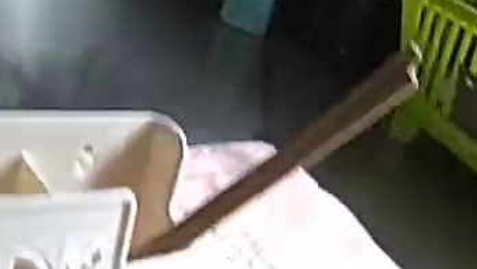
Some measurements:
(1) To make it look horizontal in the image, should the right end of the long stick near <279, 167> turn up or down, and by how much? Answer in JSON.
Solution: {"turn": "down", "degrees": 35}
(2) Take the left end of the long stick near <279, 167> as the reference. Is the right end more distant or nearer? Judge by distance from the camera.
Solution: nearer
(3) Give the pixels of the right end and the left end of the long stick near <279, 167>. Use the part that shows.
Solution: <418, 66> and <136, 264>
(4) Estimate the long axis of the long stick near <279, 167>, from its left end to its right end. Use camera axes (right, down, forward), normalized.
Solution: [0.77, -0.56, -0.30]
